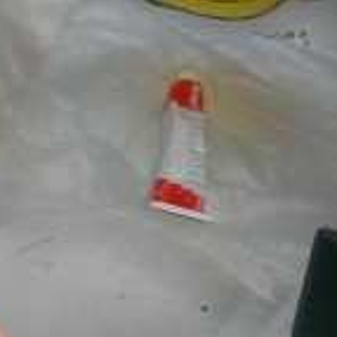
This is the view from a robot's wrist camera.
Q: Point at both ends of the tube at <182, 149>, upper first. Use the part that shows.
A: <188, 74> and <177, 220>
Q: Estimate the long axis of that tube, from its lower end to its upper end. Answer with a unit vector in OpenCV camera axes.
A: [0.04, -0.65, 0.76]
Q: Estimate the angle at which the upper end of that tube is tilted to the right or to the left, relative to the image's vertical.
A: 4° to the right
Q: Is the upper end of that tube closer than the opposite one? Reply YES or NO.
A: NO
